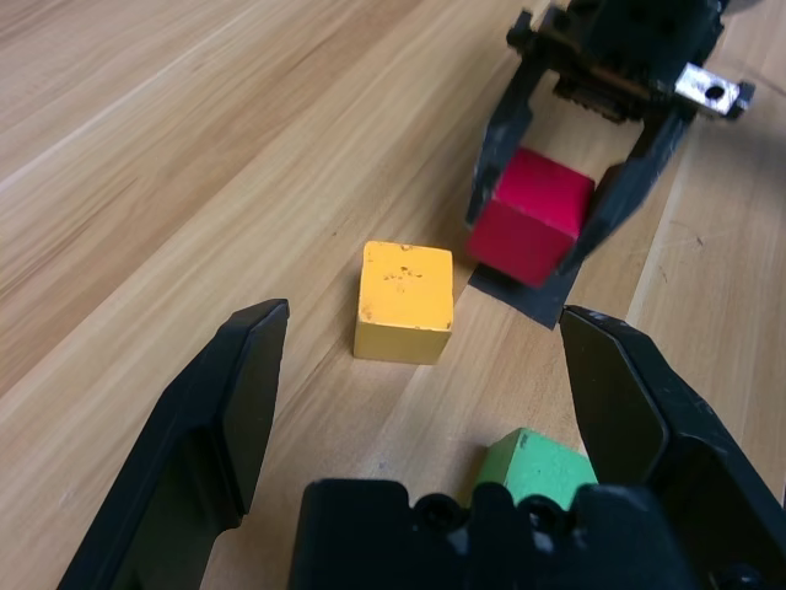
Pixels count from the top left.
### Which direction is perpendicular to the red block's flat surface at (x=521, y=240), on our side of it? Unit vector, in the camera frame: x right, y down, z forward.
x=-0.46, y=0.72, z=-0.53

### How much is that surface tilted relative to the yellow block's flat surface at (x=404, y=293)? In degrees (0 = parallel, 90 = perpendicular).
86 deg.

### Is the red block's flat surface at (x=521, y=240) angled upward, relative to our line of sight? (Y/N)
N

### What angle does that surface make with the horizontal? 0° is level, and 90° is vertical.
87 deg.

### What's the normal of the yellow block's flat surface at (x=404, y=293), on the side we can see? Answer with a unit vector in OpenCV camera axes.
x=0.12, y=-0.47, z=-0.88

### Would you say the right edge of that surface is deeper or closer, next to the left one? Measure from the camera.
Deeper.

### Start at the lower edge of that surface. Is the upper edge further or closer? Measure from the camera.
Further.

